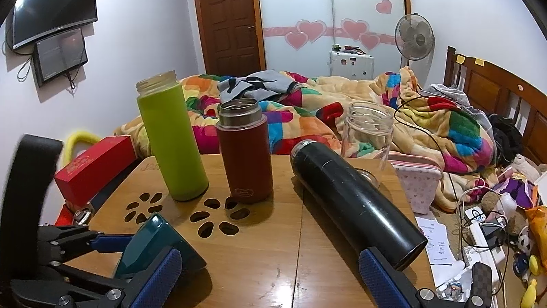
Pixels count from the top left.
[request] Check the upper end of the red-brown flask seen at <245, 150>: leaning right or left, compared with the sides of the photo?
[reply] left
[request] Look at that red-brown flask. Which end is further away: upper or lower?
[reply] the lower end
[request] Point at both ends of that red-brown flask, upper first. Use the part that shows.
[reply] <236, 99> and <255, 202>
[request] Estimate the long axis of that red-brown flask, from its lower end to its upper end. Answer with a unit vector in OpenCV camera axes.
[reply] [-0.10, -0.88, -0.46]
